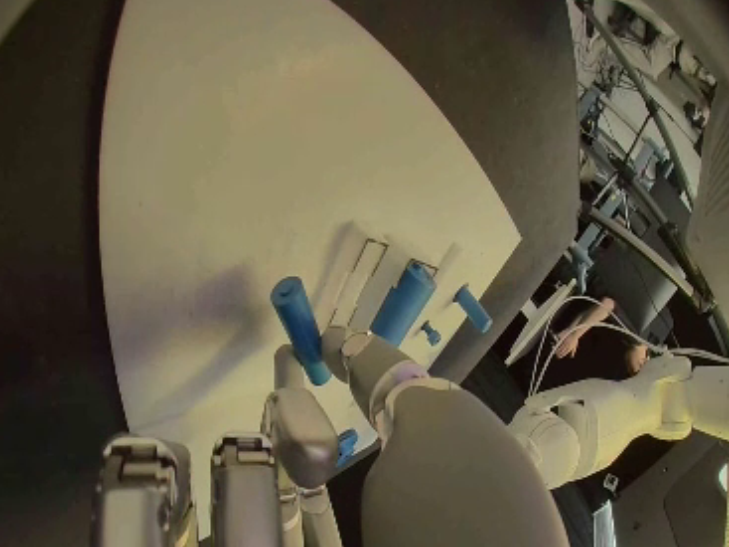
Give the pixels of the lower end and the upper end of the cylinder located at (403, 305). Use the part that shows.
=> (380, 339) and (427, 270)
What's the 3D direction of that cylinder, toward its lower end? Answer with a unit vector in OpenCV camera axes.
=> x=-0.54, y=0.77, z=0.34
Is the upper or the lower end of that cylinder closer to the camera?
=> upper
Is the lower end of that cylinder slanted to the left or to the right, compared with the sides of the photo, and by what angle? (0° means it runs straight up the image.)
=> left by 34°
